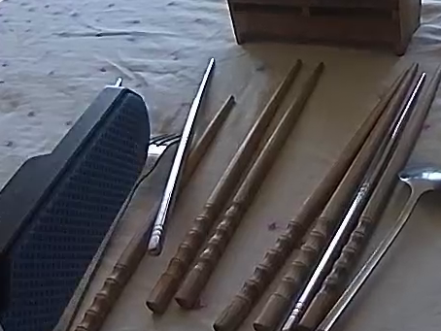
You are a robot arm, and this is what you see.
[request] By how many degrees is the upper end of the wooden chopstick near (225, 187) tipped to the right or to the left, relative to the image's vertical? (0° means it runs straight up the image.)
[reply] 31 deg right
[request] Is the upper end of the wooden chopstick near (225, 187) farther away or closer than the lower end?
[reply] farther away
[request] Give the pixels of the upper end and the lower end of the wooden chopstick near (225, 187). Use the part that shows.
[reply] (300, 61) and (151, 311)
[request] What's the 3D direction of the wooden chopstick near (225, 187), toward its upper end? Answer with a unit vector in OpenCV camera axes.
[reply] (0.38, -0.60, 0.70)
